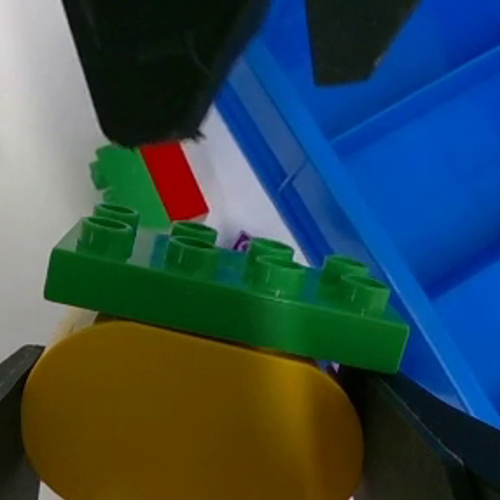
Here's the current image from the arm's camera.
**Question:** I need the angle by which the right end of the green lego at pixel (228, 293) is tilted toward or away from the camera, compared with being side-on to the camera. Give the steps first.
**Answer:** Ends: right (408, 336); left (51, 251)
Axis, left to right (right, down, forward): (0.97, 0.23, 0.09)
Result: Away by 5 degrees

